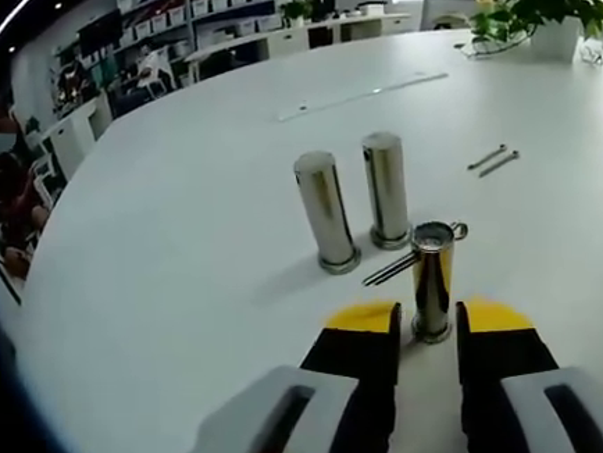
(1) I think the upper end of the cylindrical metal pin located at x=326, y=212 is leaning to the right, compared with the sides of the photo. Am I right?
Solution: No.
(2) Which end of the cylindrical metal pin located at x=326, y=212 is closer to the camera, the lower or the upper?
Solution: Upper.
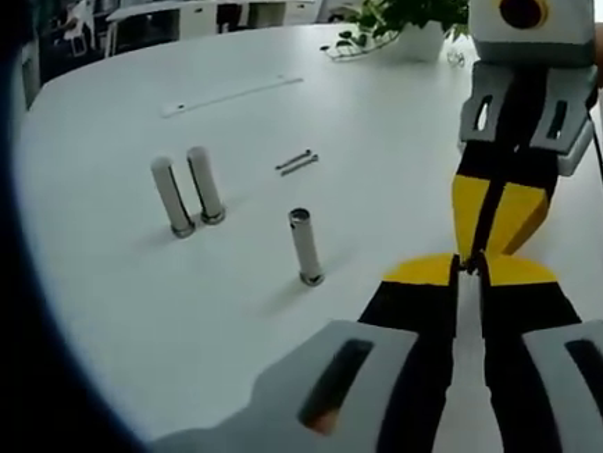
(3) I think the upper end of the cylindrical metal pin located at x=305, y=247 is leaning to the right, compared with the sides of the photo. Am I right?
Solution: No.
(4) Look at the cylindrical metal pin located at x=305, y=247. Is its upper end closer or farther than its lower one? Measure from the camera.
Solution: Closer.
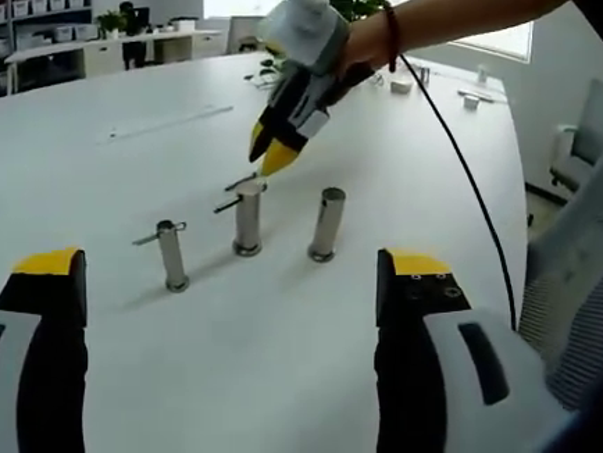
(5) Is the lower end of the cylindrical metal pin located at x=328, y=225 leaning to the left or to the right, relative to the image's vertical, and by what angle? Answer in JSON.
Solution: {"direction": "left", "degrees": 14}
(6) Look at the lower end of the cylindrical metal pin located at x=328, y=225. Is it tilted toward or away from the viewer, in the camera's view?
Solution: Away.
